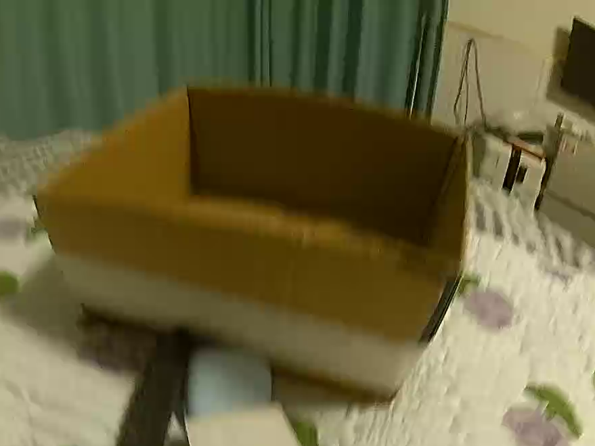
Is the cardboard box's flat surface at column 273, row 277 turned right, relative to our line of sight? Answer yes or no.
No
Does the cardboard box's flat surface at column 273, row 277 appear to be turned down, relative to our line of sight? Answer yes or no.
Yes
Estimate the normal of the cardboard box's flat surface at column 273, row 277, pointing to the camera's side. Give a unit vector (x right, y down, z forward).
[-0.28, 0.51, -0.81]
